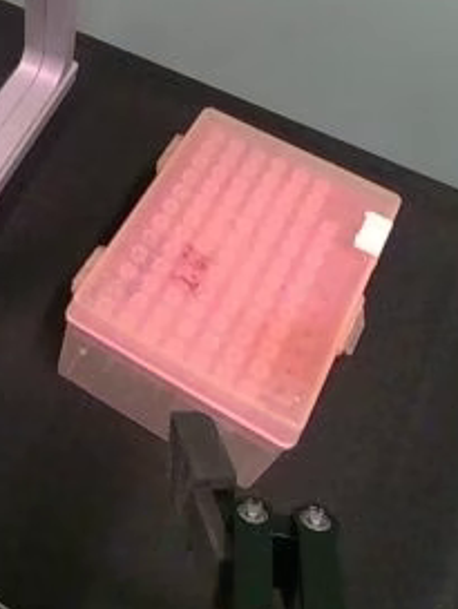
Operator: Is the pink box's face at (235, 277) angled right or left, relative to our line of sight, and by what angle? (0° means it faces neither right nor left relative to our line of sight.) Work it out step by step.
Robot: Normal (right, down, forward): [0.29, -0.50, -0.81]
Result: 20 deg right
